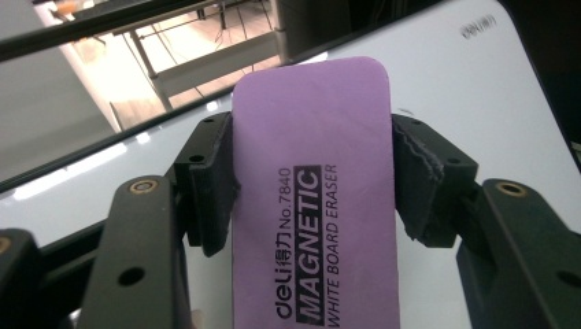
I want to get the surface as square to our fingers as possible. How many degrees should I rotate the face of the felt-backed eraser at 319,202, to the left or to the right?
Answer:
Turn it right by 9°.
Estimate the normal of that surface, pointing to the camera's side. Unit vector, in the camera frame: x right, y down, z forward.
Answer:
[-0.16, -0.05, -0.99]
